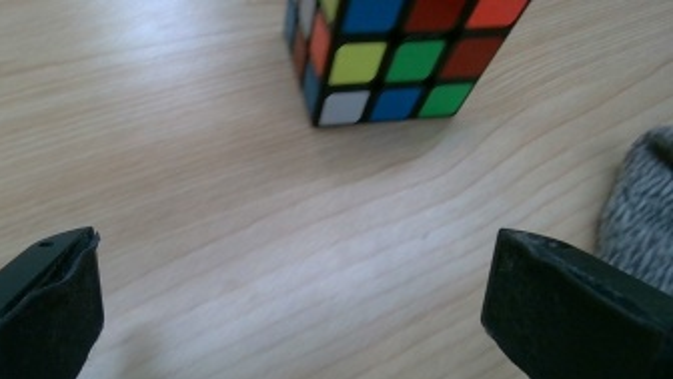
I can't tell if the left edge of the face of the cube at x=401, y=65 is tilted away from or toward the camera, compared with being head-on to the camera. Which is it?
Toward.
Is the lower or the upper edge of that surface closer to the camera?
Upper.
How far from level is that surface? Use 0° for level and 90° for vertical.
86 deg.
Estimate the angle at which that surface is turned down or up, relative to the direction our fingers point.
Down by 42 deg.
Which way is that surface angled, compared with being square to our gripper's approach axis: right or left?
Right.
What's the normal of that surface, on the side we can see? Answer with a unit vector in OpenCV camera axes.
[0.24, 0.79, -0.56]
